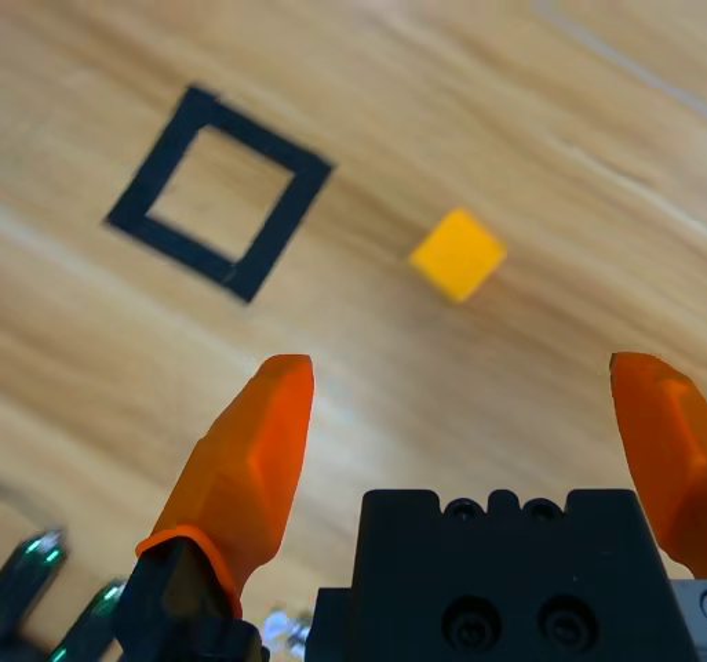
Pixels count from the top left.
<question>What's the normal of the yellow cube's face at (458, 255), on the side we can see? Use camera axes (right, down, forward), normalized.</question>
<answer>(-0.09, -0.06, -0.99)</answer>
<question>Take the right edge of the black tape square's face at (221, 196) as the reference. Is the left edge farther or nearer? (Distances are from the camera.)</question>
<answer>farther</answer>
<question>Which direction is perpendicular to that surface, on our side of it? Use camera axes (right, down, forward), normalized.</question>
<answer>(-0.09, -0.05, -0.99)</answer>
